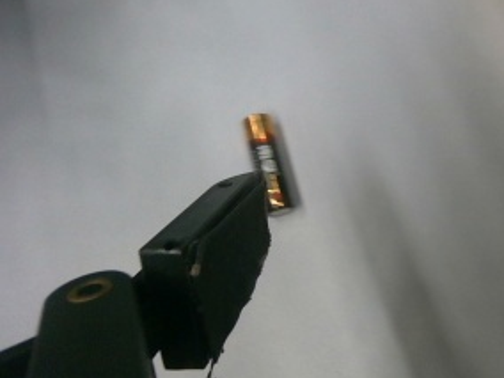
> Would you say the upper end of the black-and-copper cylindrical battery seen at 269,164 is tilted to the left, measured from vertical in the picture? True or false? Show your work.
Ends: upper 254,114; lower 284,212
Result: true
